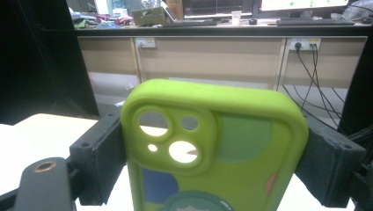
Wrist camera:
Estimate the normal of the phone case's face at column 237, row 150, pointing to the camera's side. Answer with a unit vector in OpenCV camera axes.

x=-0.11, y=0.37, z=-0.92

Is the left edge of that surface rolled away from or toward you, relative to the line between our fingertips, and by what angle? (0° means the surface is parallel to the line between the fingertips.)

away by 7 degrees

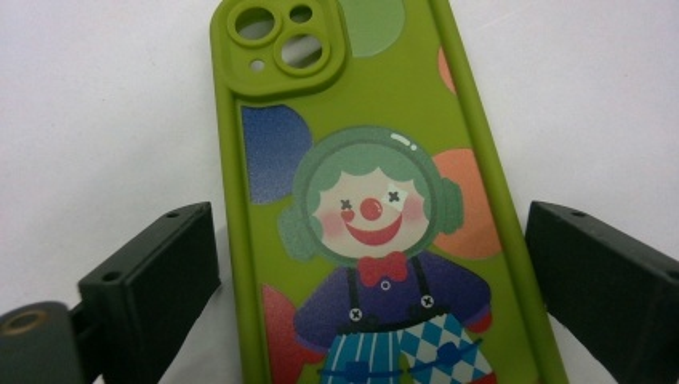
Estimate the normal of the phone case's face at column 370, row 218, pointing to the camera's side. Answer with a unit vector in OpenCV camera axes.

x=-0.03, y=-0.23, z=-0.97

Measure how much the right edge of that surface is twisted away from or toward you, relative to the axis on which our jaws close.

toward by 2 degrees

